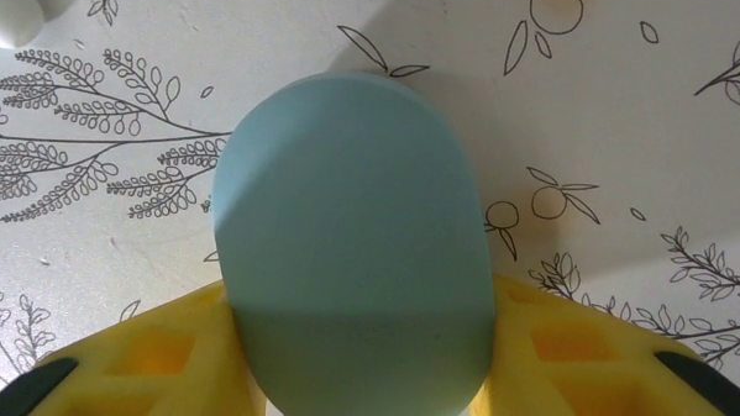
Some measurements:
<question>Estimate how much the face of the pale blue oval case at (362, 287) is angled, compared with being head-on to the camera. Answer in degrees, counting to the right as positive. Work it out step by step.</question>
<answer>Normal (right, down, forward): [-0.08, 0.39, -0.92]
Result: -6</answer>
